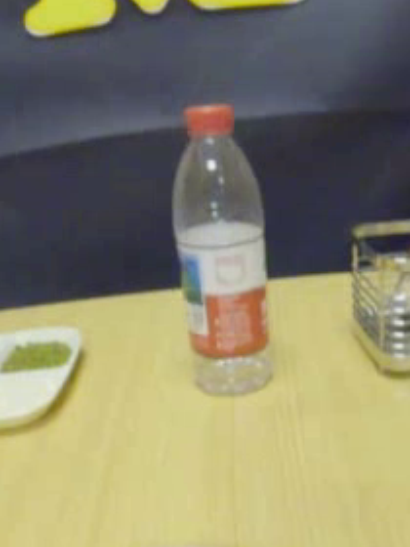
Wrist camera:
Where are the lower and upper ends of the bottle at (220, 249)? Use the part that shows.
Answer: (232, 394) and (208, 105)
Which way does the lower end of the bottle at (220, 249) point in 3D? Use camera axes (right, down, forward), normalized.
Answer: x=0.08, y=0.97, z=0.21
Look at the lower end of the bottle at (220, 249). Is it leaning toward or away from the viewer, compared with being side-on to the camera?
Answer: away
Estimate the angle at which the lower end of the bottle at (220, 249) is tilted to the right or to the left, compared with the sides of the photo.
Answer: right by 5°
